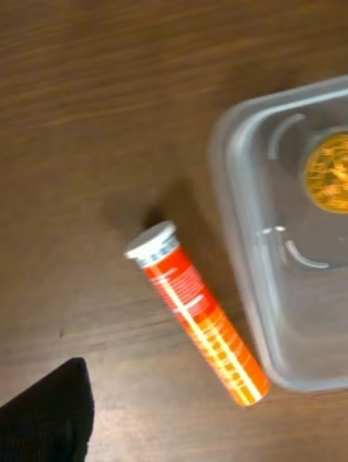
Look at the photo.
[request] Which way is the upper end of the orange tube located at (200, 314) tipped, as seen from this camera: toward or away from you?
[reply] toward me
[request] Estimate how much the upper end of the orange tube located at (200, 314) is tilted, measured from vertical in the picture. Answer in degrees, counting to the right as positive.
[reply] -35
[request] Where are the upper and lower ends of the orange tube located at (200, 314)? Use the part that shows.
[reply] (143, 233) and (260, 399)
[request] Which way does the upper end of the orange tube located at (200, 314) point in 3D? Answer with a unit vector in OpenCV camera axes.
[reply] [-0.54, -0.81, -0.24]
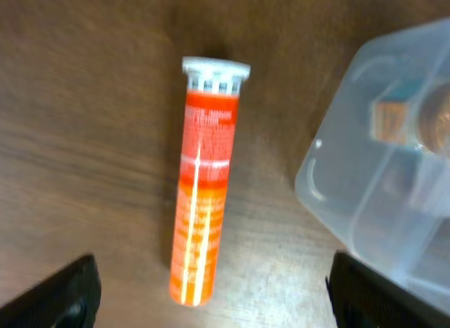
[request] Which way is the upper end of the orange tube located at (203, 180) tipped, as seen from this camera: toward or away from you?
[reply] toward me
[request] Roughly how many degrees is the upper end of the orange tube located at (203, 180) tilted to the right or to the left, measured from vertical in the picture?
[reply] 7° to the right
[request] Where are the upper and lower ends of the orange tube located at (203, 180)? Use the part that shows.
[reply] (218, 60) and (187, 305)
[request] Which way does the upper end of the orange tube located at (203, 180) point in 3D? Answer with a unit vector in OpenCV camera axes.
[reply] [0.14, -0.95, -0.28]
